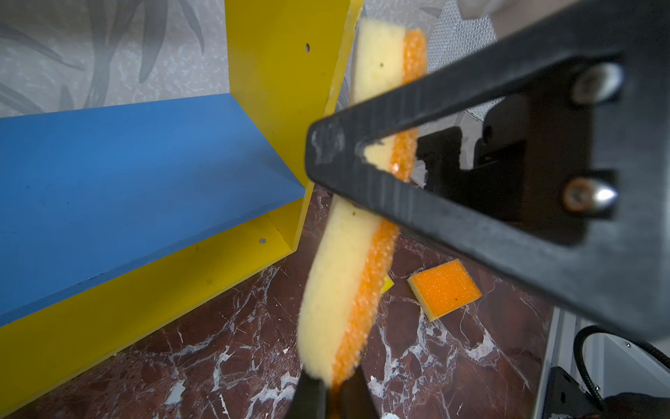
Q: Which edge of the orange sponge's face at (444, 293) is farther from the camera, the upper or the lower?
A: The upper edge
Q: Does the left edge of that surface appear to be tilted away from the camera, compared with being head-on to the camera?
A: No
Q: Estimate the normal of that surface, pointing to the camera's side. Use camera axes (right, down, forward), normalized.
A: (0.22, -0.59, -0.78)
